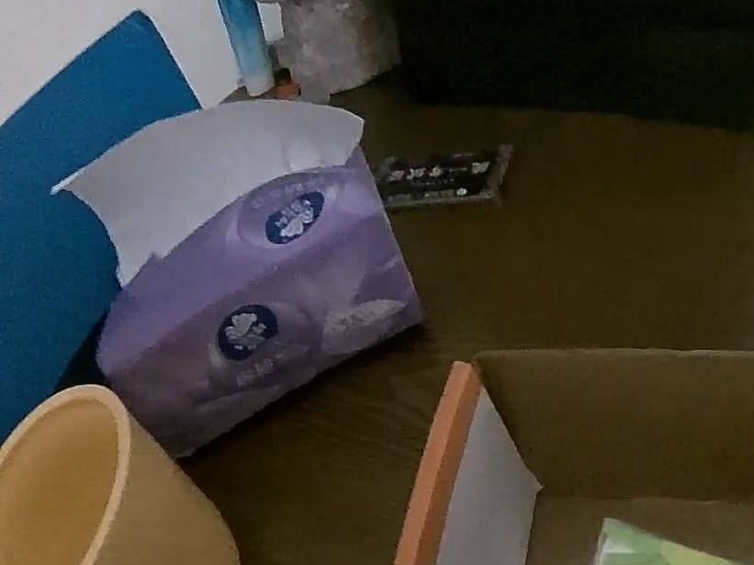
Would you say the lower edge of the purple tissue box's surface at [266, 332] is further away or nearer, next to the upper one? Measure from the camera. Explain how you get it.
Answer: Normal (right, down, forward): x=0.21, y=0.49, z=-0.84
Result: further away
